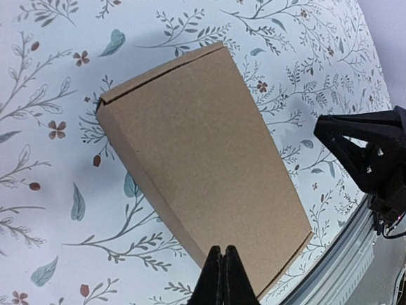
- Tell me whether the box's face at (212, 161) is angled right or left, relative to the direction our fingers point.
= Right
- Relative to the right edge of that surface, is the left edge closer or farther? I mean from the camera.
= Closer
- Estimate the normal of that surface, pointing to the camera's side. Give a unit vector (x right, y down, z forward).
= x=0.46, y=0.00, z=-0.89
